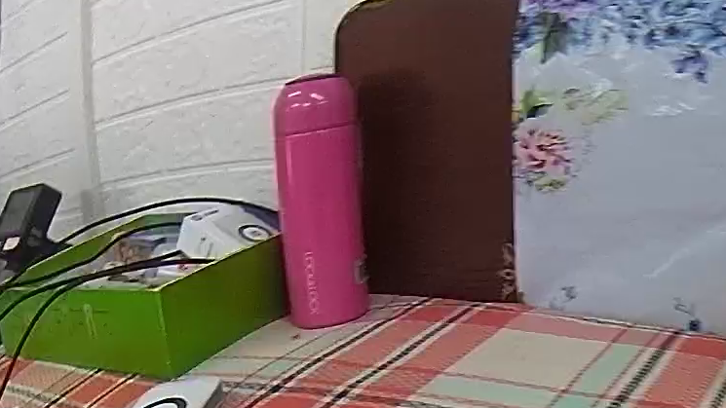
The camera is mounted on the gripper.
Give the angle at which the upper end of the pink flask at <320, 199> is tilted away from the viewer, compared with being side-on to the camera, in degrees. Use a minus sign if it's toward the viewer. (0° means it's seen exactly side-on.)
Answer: -7
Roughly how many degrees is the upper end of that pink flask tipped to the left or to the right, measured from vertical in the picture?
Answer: left by 3 deg
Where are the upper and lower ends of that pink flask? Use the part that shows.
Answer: <316, 74> and <331, 325>
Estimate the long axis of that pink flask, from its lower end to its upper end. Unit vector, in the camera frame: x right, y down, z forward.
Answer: x=-0.09, y=-0.99, z=-0.13
